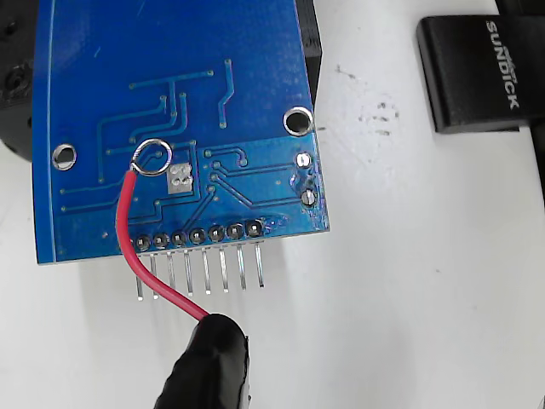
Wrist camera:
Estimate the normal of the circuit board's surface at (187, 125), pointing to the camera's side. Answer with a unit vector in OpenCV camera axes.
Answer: x=-0.03, y=-0.15, z=-0.99
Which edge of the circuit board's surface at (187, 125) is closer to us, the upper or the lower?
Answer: Lower
